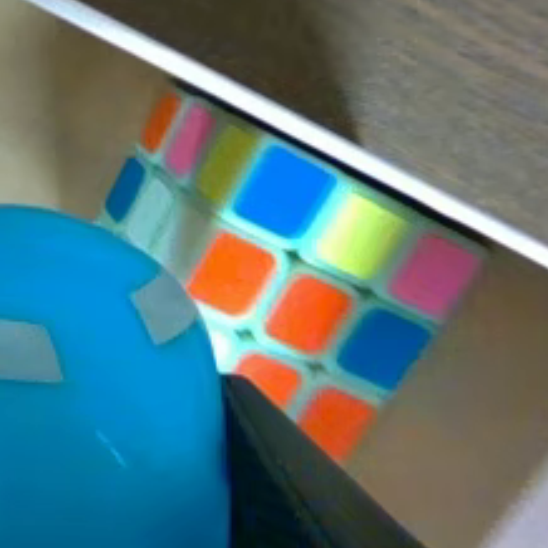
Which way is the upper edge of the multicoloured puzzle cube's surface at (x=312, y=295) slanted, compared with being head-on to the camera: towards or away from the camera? towards
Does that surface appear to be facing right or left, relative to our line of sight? right
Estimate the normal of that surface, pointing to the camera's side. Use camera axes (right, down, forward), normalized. (0.38, 0.43, -0.82)
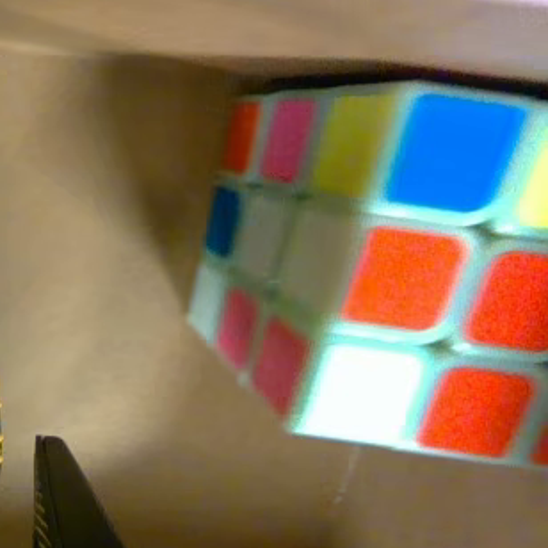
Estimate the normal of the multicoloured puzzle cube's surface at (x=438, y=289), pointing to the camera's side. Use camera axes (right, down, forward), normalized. (0.40, 0.30, -0.87)
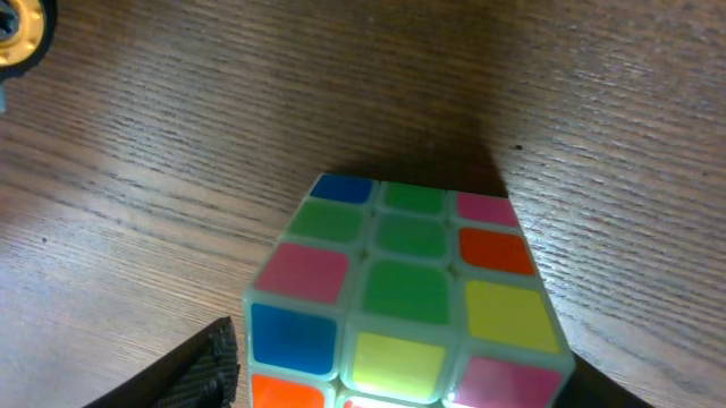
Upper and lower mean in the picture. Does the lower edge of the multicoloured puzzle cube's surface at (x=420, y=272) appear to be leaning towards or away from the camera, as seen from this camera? towards
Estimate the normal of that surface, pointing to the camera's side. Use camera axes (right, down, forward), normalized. (0.10, -0.85, -0.53)
